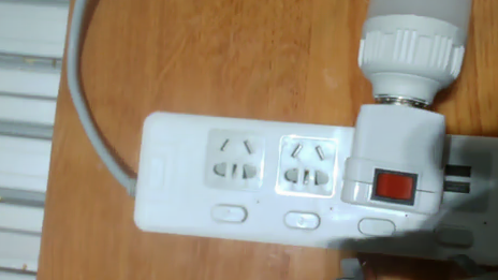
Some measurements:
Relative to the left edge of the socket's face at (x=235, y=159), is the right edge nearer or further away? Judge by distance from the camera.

nearer

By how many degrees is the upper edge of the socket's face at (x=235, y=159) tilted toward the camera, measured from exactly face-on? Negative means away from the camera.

-3

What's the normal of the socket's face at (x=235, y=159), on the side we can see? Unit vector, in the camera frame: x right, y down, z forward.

x=-0.22, y=-0.08, z=-0.97

